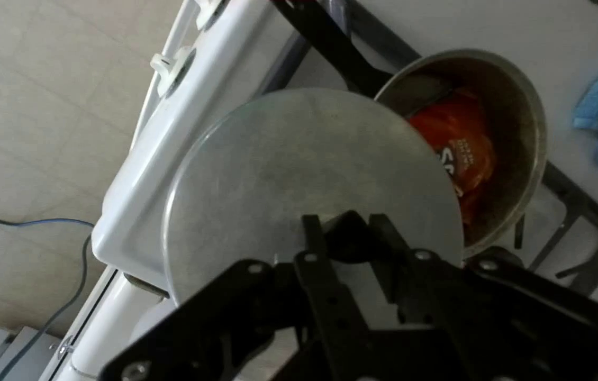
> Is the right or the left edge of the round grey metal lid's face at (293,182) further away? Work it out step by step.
Normal (right, down, forward): (0.19, -0.10, -0.98)
Result: The right edge.
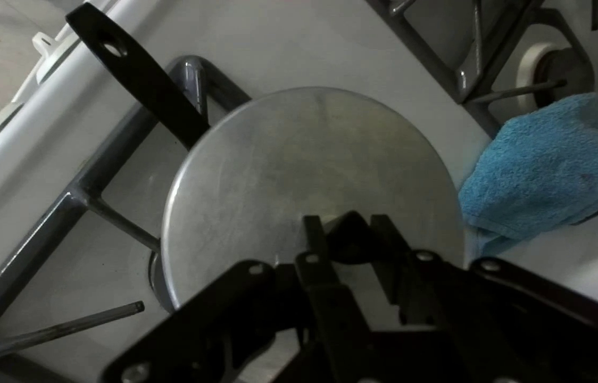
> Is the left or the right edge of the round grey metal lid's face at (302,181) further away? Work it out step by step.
Normal (right, down, forward): (0.29, -0.10, -0.95)
Result: The right edge.
